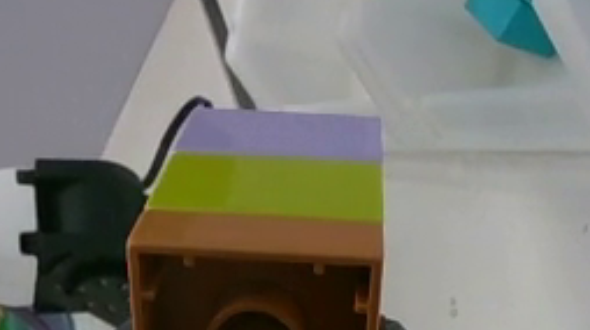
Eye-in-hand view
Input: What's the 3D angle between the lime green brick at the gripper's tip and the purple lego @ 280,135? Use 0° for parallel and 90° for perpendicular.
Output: 2 degrees
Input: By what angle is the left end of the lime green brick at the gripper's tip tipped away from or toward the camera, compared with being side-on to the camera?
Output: away by 6 degrees
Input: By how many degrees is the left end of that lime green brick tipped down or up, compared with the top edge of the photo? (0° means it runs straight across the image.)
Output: up by 3 degrees
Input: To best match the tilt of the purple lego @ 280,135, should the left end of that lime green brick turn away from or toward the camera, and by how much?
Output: turn it toward the camera by 2 degrees
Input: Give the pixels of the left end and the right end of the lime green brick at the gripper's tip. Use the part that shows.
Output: 150,180 and 383,192
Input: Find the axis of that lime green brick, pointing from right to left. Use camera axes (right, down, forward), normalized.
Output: [-1.00, -0.05, 0.07]
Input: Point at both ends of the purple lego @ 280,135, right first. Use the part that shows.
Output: 383,141 and 178,130
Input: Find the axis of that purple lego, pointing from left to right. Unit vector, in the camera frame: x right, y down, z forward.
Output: [1.00, 0.05, -0.02]
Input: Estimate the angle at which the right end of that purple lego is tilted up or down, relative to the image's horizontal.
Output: down by 3 degrees
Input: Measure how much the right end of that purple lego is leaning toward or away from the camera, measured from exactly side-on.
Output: toward by 2 degrees
